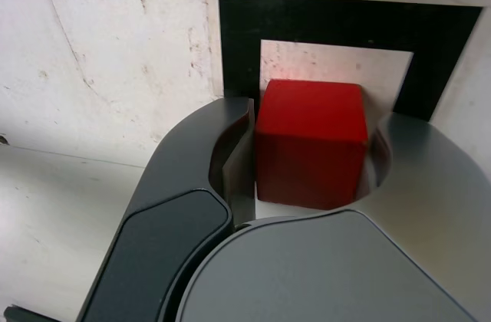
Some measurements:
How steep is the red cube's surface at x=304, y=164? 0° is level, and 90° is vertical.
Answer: 8°
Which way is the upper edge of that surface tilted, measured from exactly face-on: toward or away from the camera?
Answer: toward
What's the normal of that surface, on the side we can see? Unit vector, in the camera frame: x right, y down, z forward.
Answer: [-0.25, 0.58, -0.78]
